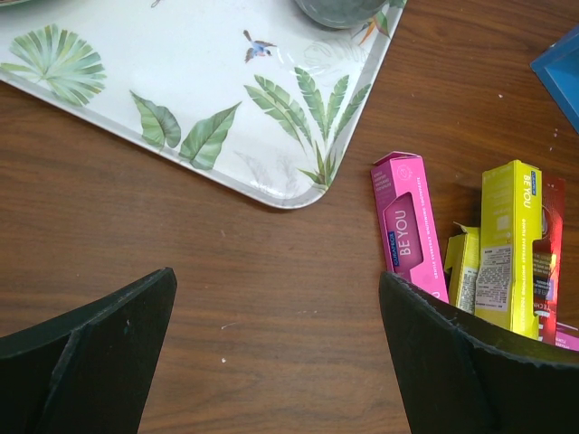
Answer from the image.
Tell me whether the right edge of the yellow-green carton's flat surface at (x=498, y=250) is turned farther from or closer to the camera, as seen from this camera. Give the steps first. Normal (right, down, forward): (-0.93, -0.27, -0.24)
Result: Closer to the camera.
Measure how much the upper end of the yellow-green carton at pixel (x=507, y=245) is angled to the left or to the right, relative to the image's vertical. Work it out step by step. Ends: upper (x=515, y=160); lower (x=499, y=331)
Result: To the right by 5°.
